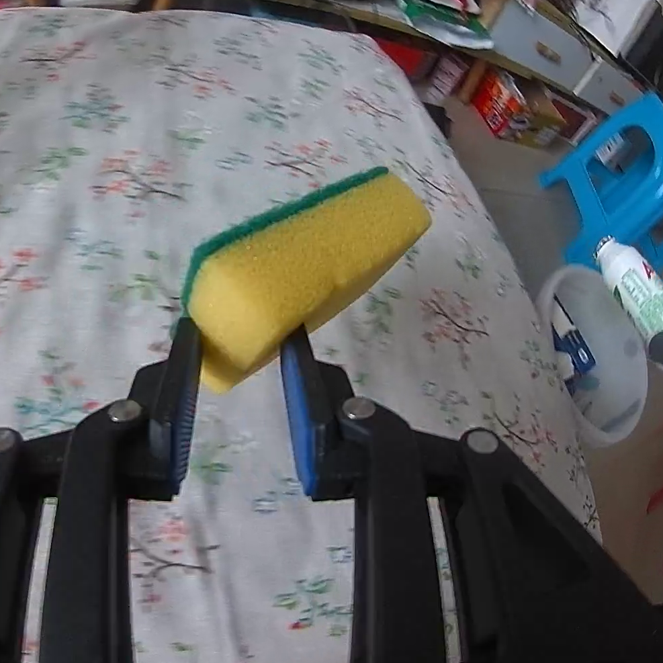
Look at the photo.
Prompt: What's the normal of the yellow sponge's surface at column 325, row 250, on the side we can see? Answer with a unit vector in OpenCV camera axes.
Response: x=0.38, y=-0.31, z=-0.87

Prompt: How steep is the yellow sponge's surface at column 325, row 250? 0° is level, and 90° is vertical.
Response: 3 degrees

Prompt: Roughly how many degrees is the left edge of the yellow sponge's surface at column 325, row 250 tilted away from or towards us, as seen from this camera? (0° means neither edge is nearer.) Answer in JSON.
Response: {"direction": "towards", "degrees": 24}

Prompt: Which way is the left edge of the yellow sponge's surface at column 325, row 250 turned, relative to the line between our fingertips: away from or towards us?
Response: towards

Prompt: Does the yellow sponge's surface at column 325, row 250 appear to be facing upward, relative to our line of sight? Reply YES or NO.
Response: YES

